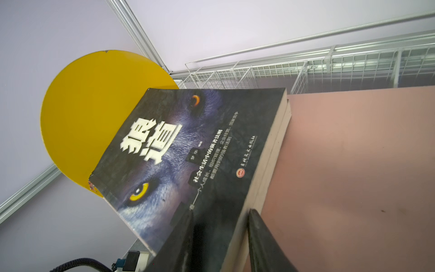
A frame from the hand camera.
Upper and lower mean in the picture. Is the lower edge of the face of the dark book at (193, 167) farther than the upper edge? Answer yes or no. No.
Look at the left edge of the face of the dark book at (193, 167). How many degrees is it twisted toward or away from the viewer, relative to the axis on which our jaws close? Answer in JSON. {"direction": "away", "degrees": 26}
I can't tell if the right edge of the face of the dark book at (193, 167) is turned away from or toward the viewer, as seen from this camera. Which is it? Toward.
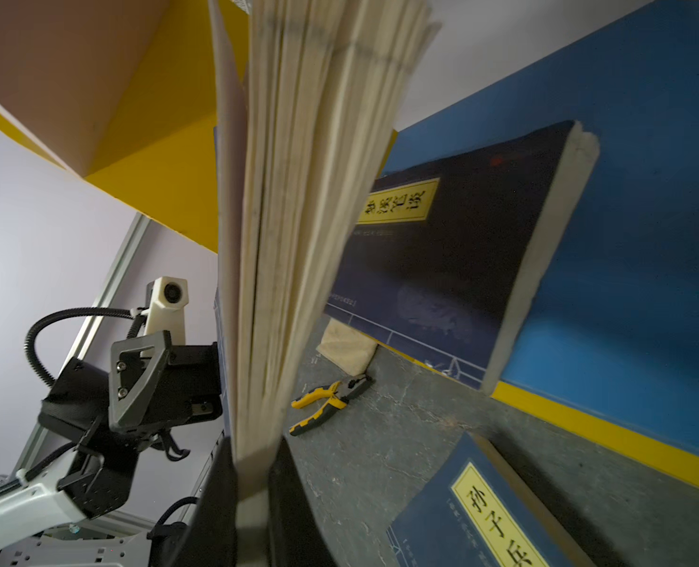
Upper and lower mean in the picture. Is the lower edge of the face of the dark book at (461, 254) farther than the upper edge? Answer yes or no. No.
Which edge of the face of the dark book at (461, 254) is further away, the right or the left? Left.
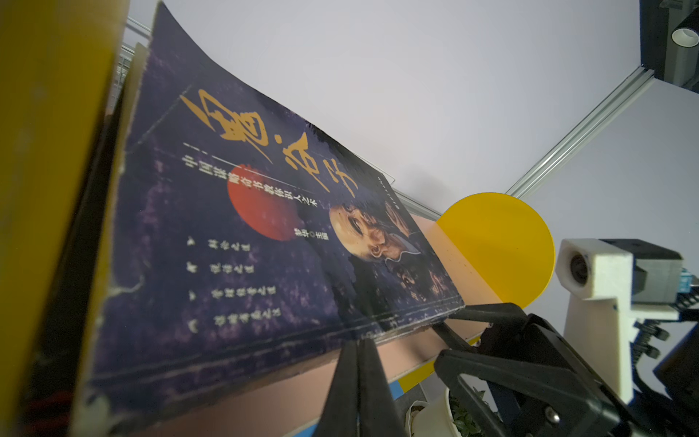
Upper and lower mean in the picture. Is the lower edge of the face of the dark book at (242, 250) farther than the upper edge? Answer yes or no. No.
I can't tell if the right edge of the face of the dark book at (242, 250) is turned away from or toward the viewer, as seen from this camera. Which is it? Away.
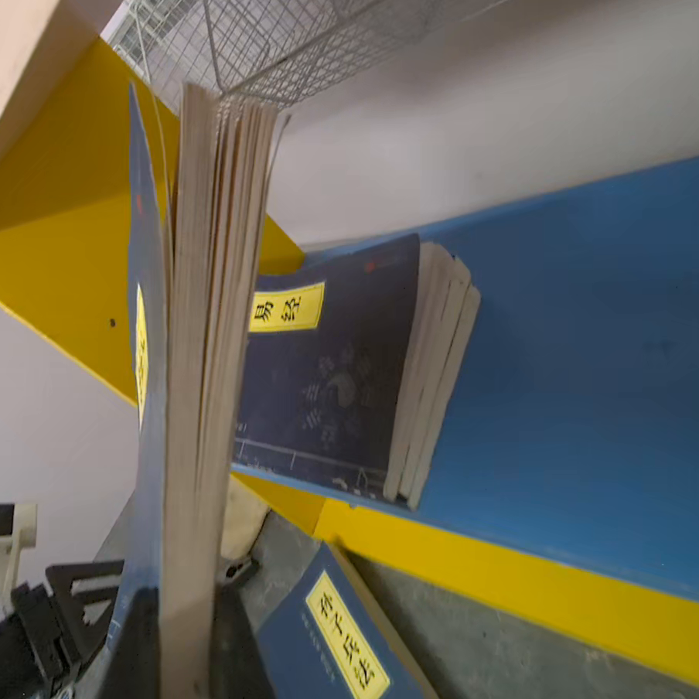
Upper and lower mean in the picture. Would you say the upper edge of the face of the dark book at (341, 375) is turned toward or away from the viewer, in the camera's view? Away.
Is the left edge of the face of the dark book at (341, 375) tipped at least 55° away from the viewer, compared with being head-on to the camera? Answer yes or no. No.
